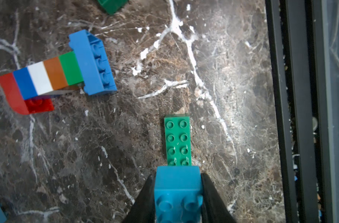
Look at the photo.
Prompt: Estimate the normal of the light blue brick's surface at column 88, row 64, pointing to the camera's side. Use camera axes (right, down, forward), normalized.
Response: x=-0.06, y=0.16, z=-0.98

